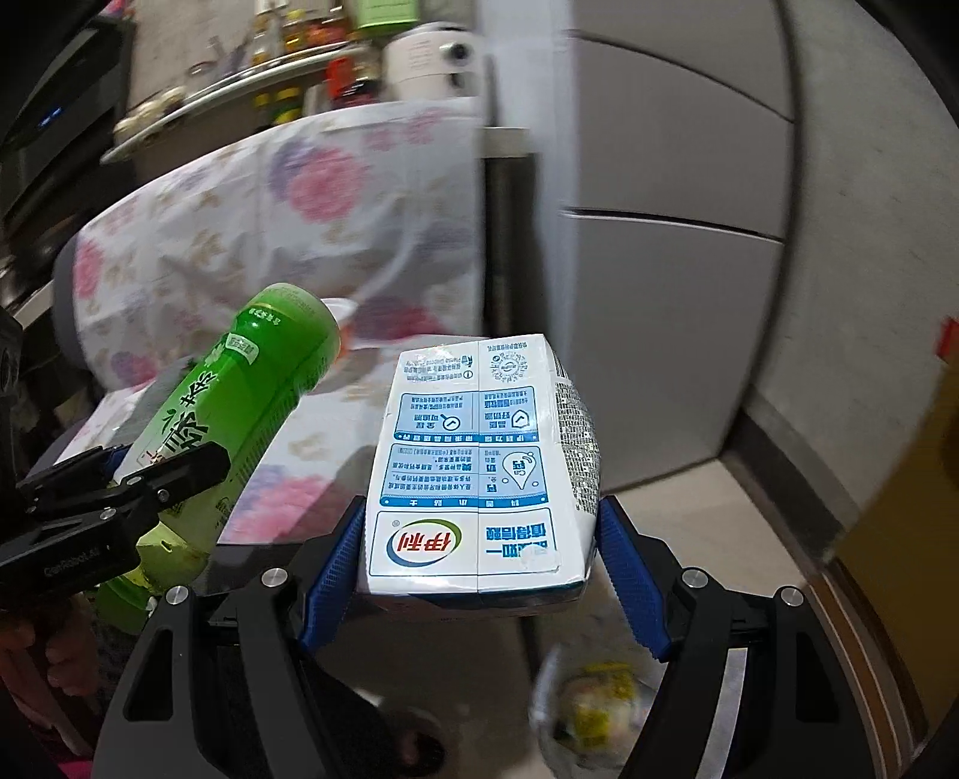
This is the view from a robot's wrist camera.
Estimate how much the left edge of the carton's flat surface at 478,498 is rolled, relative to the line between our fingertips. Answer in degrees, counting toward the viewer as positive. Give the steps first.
Normal (right, down, forward): [-0.08, -0.76, -0.64]
Line between the fingertips: [1.00, 0.00, -0.01]
Result: -5
